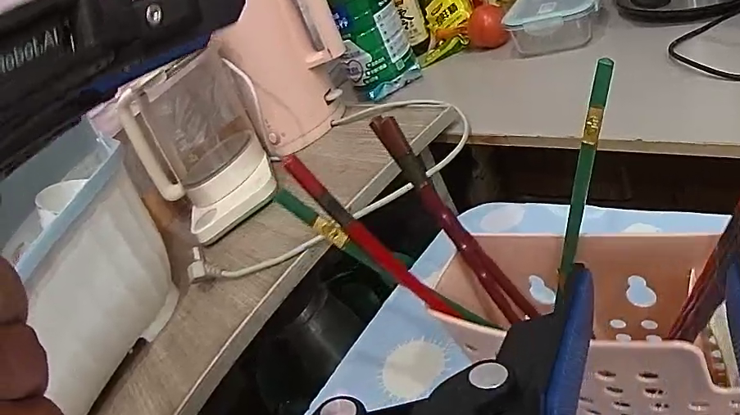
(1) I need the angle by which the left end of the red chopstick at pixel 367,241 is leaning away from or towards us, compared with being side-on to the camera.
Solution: towards by 19 degrees
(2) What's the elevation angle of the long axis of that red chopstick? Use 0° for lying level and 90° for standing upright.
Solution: 73 degrees
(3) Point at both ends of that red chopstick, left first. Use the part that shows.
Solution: 285,155 and 455,320
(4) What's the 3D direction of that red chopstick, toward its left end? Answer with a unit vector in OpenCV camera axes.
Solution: [-0.69, -0.67, -0.27]
